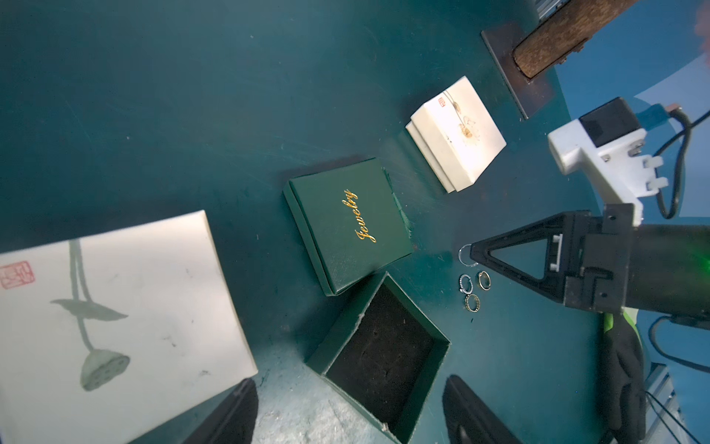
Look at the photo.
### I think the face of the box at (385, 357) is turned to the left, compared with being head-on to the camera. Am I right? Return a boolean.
False

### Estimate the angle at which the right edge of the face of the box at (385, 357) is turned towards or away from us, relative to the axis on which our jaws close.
Away from us by 26 degrees.

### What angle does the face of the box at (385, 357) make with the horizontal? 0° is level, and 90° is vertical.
0 degrees.

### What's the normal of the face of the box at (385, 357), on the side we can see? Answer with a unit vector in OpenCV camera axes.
[0.45, -0.23, -0.86]

